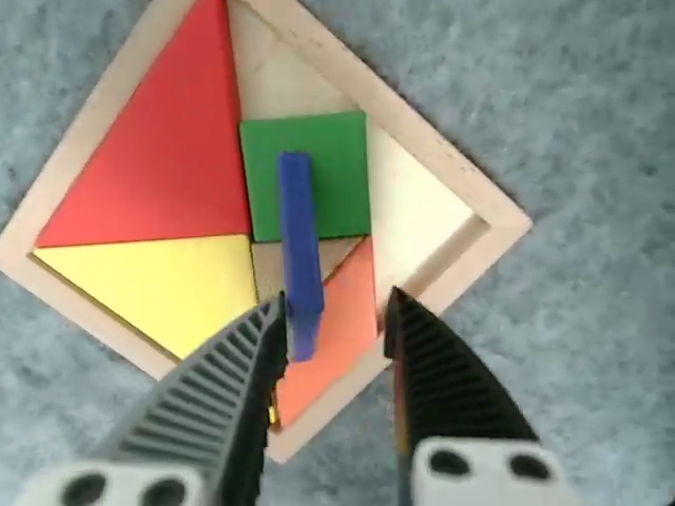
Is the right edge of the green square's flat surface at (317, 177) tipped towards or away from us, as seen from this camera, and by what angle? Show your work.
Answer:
Normal (right, down, forward): [-0.01, 0.33, -0.94]
Result: 3° towards
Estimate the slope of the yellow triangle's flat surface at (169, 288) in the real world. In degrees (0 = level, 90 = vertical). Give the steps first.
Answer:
Normal (right, down, forward): [-0.01, 0.35, -0.94]
Up: [-0.02, 0.38, -0.93]
Result: 2°
